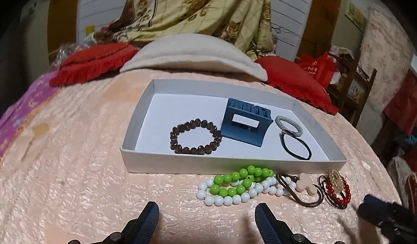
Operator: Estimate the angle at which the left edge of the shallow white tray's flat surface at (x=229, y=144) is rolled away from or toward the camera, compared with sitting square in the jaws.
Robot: 8° toward.
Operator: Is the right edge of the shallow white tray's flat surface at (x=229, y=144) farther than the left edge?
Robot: Yes.
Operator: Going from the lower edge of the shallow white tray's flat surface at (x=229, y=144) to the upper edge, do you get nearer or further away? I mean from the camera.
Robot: Further away.
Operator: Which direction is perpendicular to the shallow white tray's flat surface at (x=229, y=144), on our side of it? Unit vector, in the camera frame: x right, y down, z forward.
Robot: [0.16, -0.83, -0.54]
